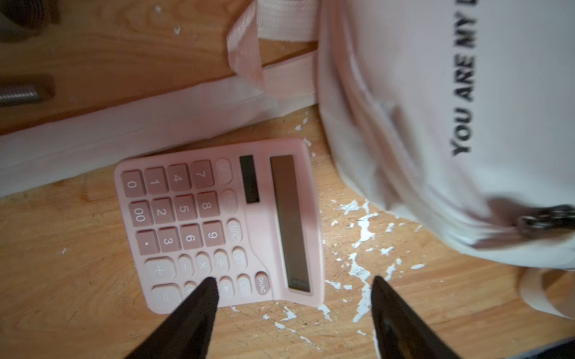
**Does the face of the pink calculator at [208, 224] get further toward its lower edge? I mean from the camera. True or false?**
true

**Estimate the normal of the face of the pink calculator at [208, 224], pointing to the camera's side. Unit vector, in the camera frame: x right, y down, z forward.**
[-0.03, 0.17, -0.98]

